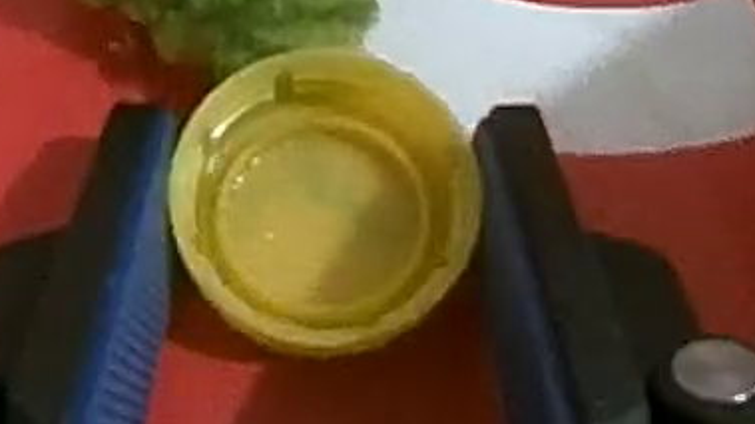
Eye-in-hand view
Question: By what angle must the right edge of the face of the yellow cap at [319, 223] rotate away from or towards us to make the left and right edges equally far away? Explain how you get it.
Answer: Normal (right, down, forward): [0.11, -0.14, -0.98]
Result: Turn it towards us by 4°

